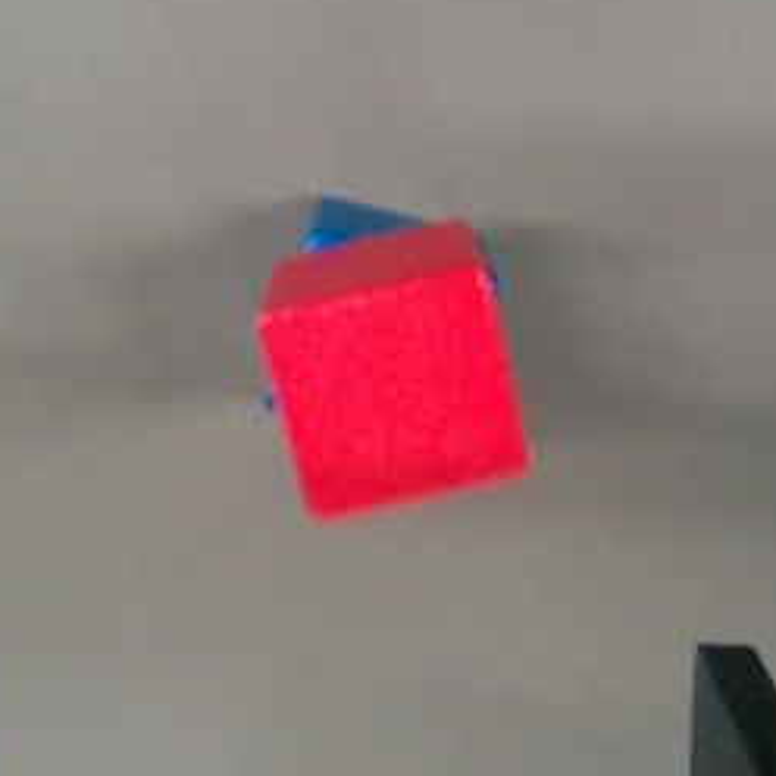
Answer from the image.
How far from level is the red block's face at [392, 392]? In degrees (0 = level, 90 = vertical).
2°
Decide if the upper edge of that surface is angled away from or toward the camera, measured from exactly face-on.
toward
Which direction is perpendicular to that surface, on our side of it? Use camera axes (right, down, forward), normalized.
[-0.04, 0.33, -0.94]
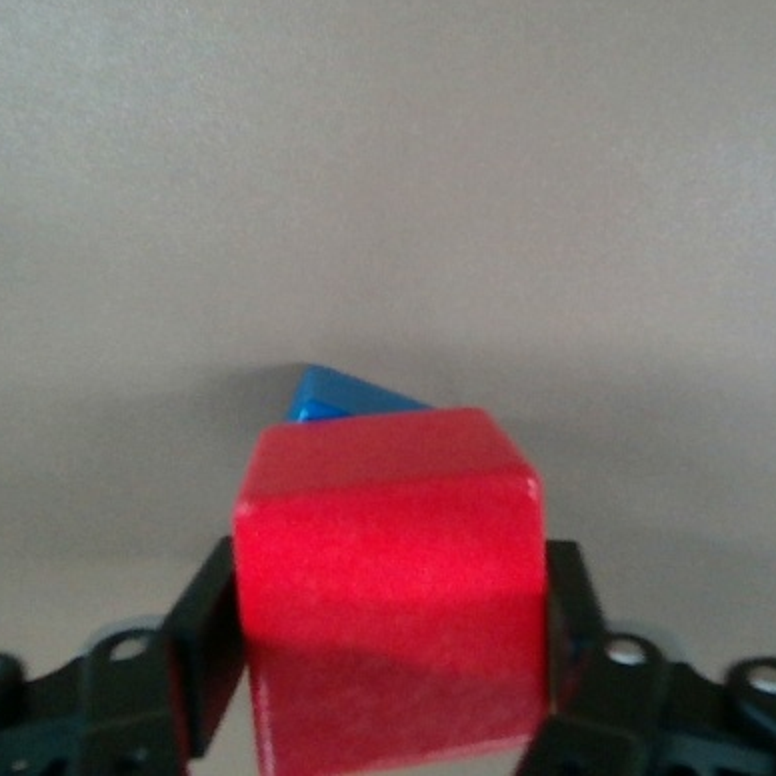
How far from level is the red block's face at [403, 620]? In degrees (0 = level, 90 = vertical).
3°
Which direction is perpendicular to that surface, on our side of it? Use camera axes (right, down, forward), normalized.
[0.03, 0.17, -0.98]
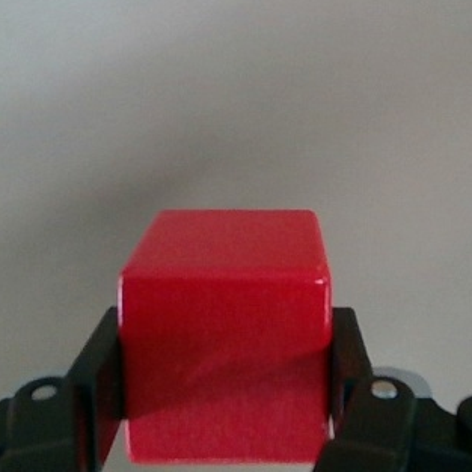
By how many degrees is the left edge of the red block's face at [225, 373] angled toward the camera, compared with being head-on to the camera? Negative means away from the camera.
-4
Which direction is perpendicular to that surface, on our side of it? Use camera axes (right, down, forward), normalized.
[-0.06, 0.28, -0.96]
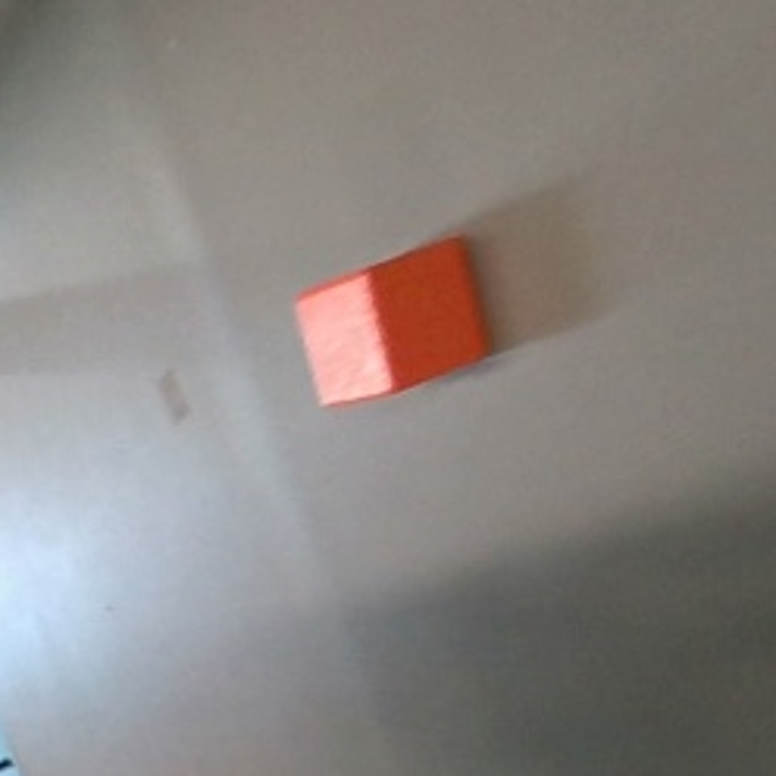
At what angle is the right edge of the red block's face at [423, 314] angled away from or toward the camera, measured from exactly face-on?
away by 36°
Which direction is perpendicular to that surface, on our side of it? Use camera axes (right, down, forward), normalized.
[0.57, -0.10, -0.82]
